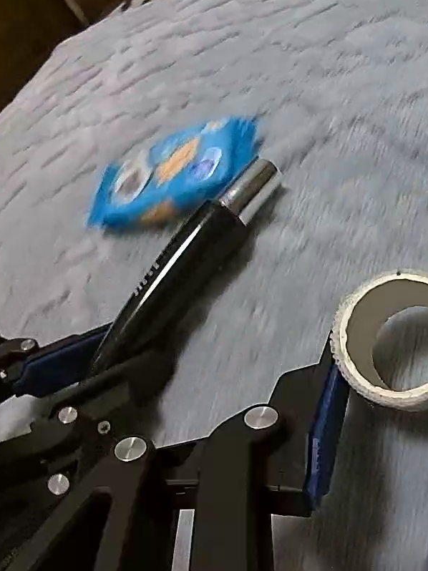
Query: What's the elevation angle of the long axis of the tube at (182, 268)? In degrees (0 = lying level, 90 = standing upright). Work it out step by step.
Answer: Ends: upper (274, 165); lower (99, 376)
Axis, lower to upper (right, down, forward): [0.64, -0.76, 0.11]
Up: [-0.54, -0.51, -0.67]
Result: 2°.
